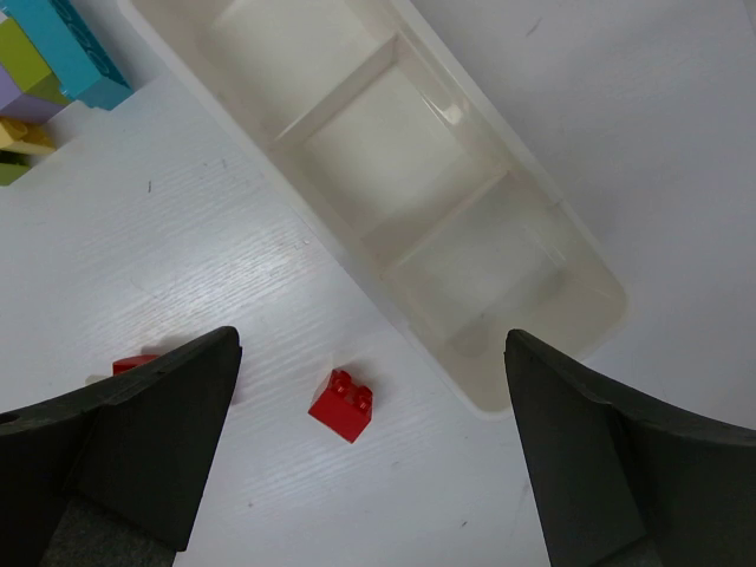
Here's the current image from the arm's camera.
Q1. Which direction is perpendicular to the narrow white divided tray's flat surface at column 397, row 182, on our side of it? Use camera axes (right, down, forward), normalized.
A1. x=-0.01, y=0.16, z=-0.99

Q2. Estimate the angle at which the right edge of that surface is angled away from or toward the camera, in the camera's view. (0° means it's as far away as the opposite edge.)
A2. 2 degrees away

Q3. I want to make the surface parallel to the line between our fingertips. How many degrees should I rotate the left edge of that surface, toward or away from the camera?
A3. turn it 1 degree away from the camera

